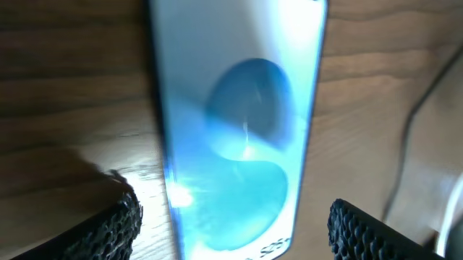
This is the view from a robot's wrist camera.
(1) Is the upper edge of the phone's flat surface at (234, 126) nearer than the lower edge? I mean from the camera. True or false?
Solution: true
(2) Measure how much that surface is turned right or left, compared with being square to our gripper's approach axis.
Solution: 29° right
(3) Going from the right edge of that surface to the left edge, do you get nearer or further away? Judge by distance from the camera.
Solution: nearer
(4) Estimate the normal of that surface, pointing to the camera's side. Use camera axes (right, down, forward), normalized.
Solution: x=0.48, y=0.36, z=-0.80
